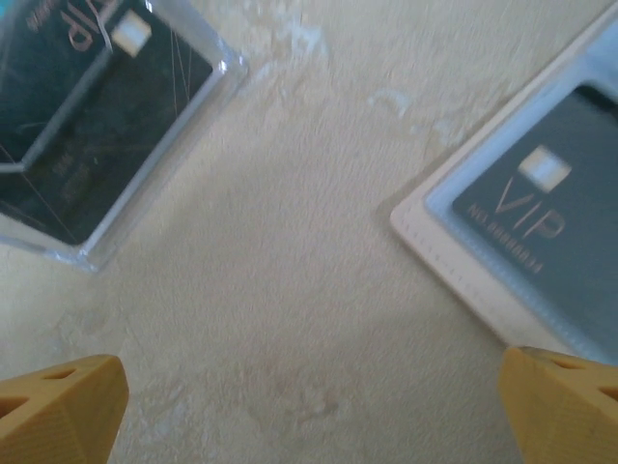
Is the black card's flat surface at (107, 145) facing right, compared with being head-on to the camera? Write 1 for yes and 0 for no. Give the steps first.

Normal (right, down, forward): x=0.57, y=0.49, z=-0.66
Result: 1

